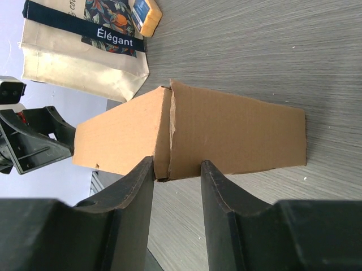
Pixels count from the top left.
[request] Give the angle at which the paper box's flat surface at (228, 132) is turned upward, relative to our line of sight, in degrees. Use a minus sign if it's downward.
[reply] 2
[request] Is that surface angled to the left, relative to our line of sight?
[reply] No.
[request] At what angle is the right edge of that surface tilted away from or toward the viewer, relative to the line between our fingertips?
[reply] Away by 35°.
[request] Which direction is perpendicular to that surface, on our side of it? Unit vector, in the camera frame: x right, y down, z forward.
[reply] x=0.57, y=-0.02, z=-0.82
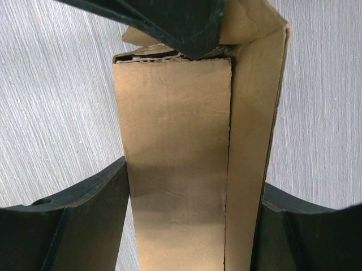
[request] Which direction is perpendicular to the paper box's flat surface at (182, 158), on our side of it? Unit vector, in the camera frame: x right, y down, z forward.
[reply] x=-0.09, y=0.35, z=-0.93
